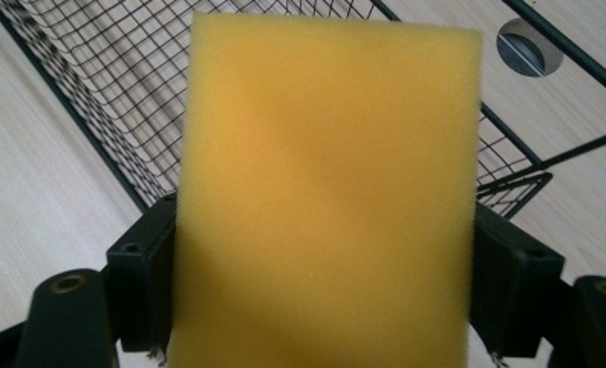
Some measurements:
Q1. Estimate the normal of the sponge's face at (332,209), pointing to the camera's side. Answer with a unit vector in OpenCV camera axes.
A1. (0.07, 0.06, -1.00)

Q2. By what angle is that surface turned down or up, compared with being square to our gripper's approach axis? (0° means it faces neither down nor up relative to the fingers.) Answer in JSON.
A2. {"direction": "up", "degrees": 15}

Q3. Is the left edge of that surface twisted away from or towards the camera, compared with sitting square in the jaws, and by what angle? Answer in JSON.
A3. {"direction": "none", "degrees": 0}

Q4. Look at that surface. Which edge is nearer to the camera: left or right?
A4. The left edge.

